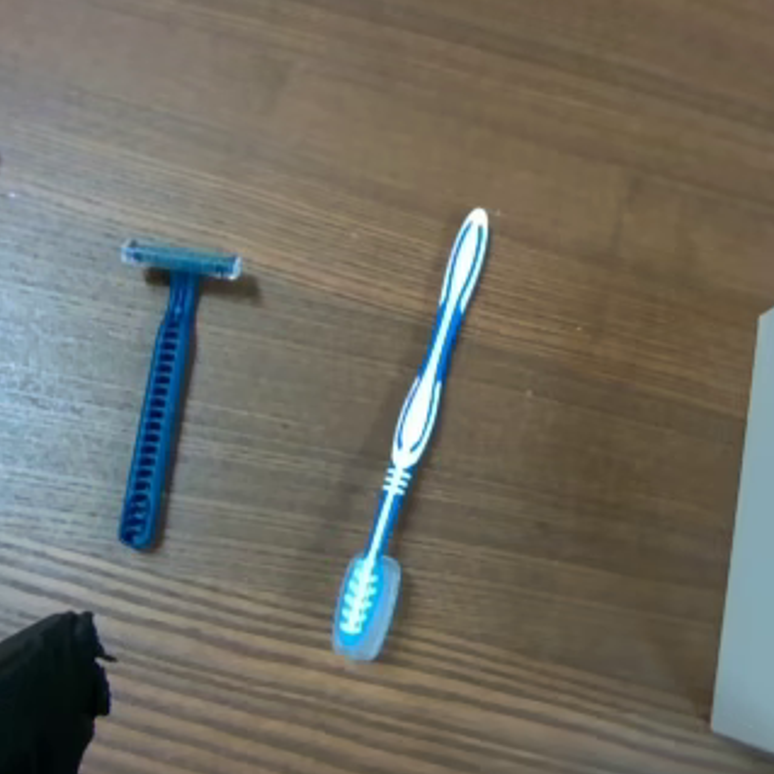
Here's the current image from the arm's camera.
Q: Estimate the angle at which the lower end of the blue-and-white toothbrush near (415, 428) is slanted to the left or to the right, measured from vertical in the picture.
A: Left by 17 degrees
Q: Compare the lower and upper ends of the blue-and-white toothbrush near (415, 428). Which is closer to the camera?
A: Lower
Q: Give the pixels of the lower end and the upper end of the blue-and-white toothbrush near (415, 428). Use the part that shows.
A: (346, 657) and (480, 209)
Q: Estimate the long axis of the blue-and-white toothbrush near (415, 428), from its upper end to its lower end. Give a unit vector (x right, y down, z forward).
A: x=-0.28, y=0.89, z=-0.37
